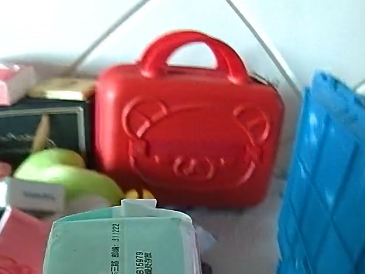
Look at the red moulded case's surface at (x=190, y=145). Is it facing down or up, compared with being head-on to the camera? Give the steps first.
Normal (right, down, forward): [0.16, 0.34, -0.92]
Result: Down.
